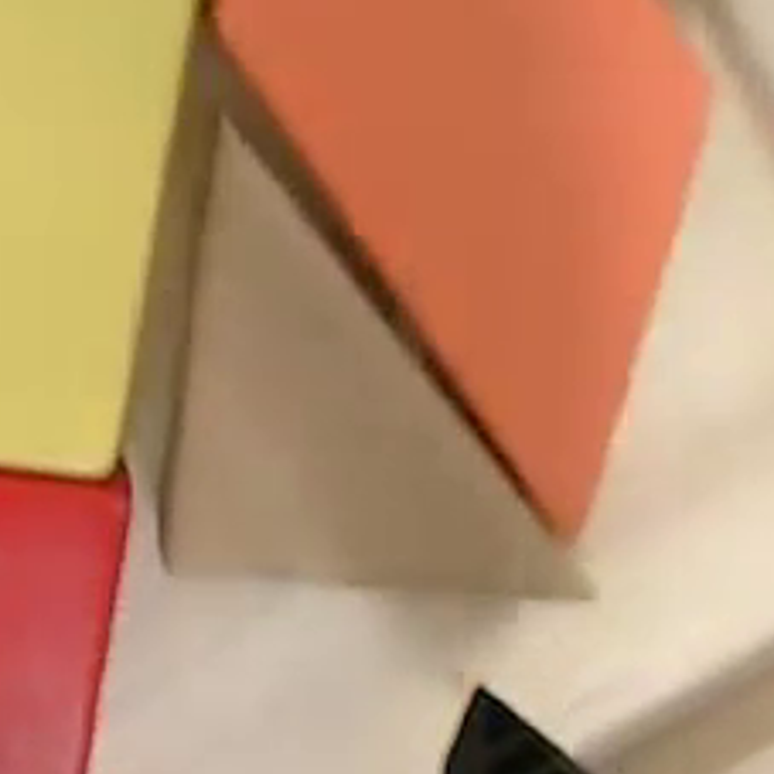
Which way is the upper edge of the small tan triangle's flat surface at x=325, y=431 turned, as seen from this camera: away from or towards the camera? towards
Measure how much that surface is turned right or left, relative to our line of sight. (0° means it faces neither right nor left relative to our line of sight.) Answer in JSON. {"direction": "right", "degrees": 5}
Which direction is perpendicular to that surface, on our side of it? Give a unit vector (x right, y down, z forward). (0.11, 0.44, -0.89)
